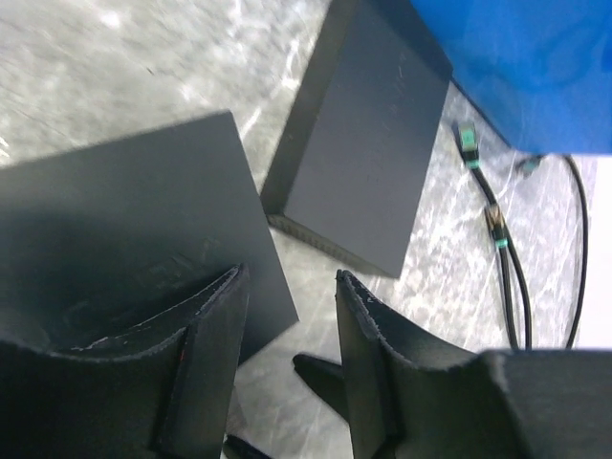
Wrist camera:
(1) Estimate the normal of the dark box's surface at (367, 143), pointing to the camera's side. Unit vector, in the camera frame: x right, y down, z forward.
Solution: [0.66, 0.03, -0.75]
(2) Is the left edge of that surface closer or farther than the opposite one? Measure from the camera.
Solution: closer
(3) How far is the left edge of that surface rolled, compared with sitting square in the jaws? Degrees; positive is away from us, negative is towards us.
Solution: -41
